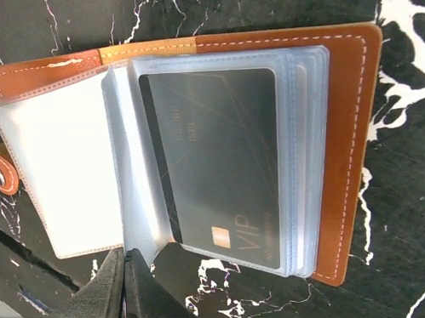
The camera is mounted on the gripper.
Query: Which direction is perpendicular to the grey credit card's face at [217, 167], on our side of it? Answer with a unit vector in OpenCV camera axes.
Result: [-0.43, 0.47, -0.78]
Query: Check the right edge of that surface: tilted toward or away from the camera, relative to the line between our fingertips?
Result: toward
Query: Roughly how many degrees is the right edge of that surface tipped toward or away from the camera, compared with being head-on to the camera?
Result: 28 degrees toward
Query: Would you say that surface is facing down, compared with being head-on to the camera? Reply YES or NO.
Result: YES
